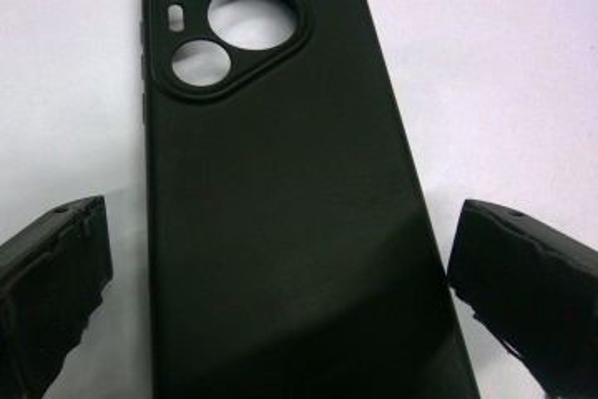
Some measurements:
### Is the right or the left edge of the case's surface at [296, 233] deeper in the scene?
the right edge

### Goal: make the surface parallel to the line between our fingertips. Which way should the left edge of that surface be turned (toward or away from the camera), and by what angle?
turn it away from the camera by 2°

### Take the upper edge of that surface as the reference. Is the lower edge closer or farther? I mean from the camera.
closer

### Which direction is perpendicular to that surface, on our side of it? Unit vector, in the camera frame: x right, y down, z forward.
x=0.17, y=-0.26, z=-0.95

